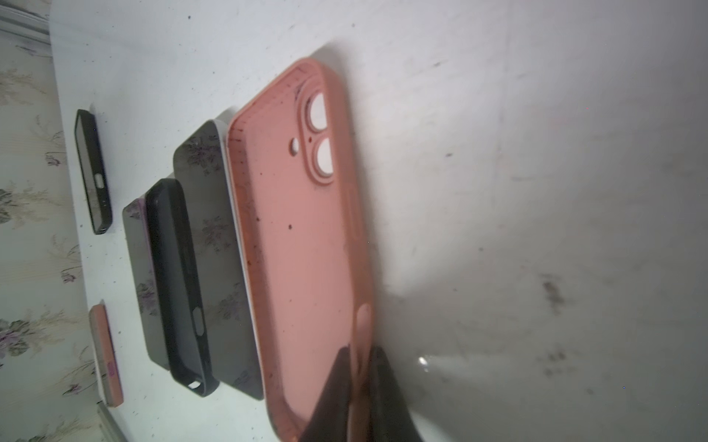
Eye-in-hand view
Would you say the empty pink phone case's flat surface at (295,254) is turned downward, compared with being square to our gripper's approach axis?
nope
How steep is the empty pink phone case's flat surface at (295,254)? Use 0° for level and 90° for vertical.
0 deg
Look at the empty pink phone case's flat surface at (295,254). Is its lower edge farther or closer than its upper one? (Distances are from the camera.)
farther
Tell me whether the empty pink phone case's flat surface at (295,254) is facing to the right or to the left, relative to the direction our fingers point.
left
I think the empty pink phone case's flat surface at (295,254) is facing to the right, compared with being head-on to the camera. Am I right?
nope
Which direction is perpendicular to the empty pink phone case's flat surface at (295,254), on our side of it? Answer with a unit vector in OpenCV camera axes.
(-0.59, 0.10, -0.80)
